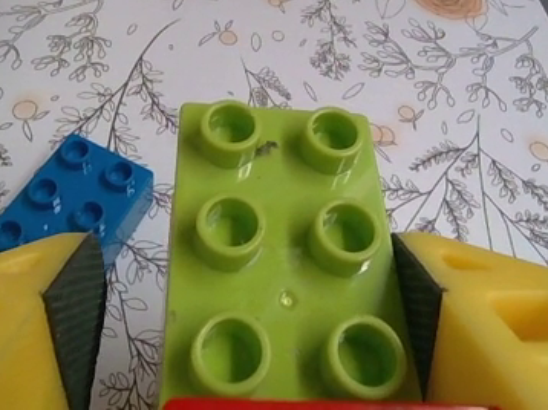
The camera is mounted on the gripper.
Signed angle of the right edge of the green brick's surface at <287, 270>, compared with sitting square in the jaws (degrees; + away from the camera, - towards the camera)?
9
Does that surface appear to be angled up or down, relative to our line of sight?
up
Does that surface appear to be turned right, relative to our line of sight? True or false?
true
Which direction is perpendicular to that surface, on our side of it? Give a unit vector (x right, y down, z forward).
x=0.19, y=-0.47, z=-0.86
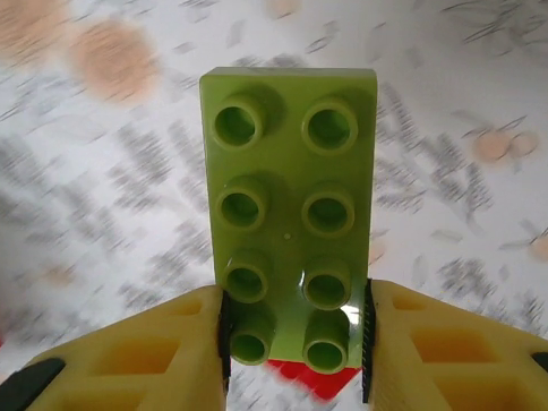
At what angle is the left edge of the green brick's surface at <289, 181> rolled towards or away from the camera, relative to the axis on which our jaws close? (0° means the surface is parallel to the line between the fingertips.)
away from the camera by 6 degrees
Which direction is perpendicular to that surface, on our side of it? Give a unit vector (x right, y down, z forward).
x=-0.12, y=0.44, z=-0.89
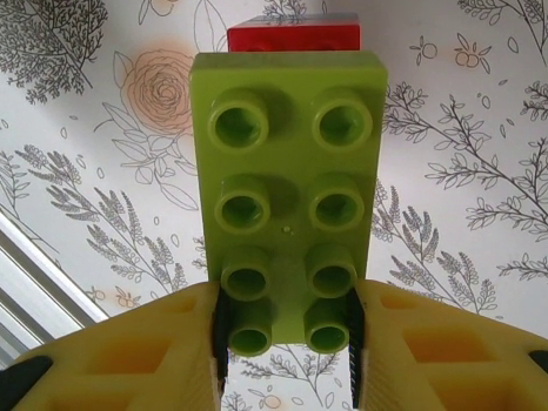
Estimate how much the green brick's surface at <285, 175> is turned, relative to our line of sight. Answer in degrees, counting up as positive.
-30
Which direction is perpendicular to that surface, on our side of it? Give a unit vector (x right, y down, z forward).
x=-0.01, y=0.55, z=-0.83
